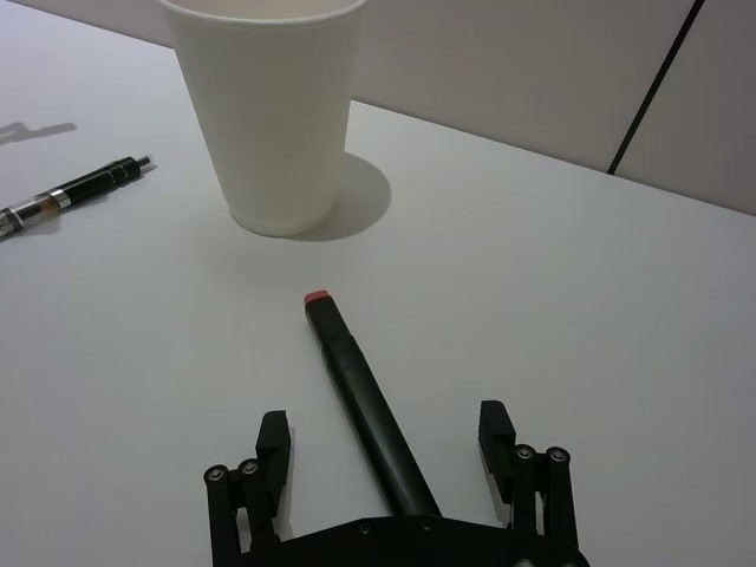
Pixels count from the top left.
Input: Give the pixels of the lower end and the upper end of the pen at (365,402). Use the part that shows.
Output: (421,525) and (315,291)
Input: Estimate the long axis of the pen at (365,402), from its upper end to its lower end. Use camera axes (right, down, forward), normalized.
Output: [0.40, 0.71, -0.58]
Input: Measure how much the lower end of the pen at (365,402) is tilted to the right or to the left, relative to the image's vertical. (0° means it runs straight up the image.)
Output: Right by 24 degrees
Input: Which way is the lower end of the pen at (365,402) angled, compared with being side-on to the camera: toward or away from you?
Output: Toward
